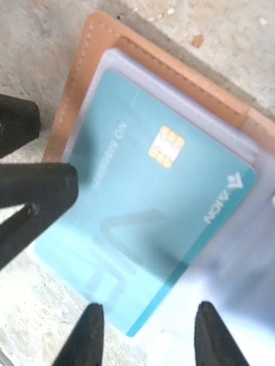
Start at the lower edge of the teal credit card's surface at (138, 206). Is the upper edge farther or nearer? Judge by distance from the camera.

Nearer.

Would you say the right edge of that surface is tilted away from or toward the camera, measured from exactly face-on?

Toward the camera.

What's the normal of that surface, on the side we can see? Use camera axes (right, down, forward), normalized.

x=-0.43, y=0.38, z=-0.82

